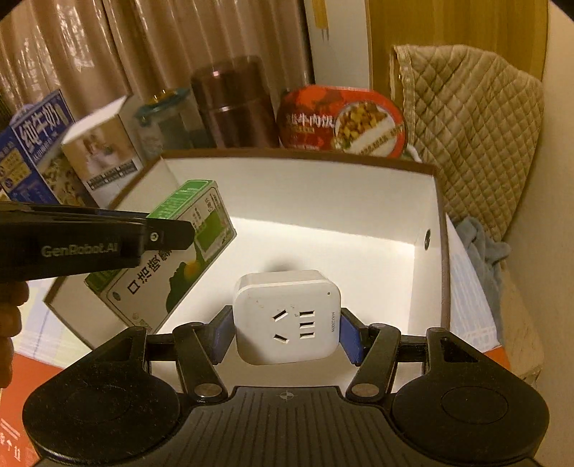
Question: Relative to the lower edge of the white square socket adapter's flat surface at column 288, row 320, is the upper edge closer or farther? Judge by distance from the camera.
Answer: closer

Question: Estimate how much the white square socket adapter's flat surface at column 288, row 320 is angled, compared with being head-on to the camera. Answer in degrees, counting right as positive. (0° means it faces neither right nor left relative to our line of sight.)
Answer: 5

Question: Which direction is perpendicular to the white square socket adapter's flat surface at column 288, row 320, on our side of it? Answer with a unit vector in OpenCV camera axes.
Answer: x=0.07, y=0.08, z=-0.99

